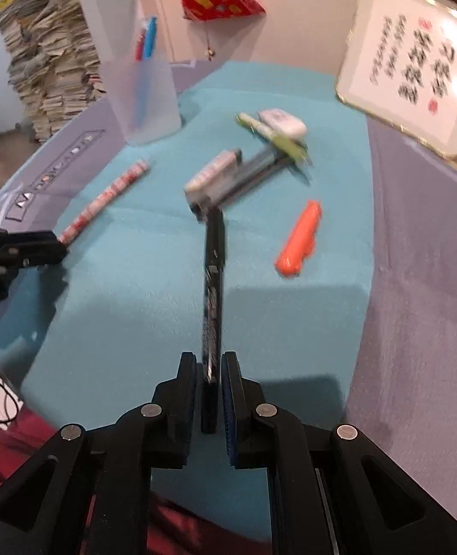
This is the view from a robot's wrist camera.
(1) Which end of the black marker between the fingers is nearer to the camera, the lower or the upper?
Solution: lower
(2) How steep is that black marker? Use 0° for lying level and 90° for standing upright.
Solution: 2°
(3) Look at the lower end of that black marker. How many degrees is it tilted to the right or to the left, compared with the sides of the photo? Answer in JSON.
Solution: {"direction": "left", "degrees": 2}
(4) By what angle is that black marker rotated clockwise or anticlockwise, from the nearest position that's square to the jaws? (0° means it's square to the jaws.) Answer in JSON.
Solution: {"direction": "clockwise", "degrees": 3}
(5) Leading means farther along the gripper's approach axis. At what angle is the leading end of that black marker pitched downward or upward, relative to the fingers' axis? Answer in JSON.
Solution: {"direction": "up", "degrees": 51}
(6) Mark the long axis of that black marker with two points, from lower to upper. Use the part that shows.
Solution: x=208, y=433 and x=216, y=208
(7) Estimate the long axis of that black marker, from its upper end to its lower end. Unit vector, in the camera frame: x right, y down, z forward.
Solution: [-0.01, 0.89, -0.46]
